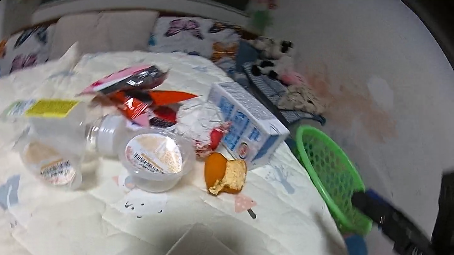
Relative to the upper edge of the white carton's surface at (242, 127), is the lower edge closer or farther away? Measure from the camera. Farther away
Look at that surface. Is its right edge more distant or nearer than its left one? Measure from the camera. Nearer
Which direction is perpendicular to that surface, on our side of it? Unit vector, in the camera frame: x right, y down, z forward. (-0.73, 0.13, -0.67)
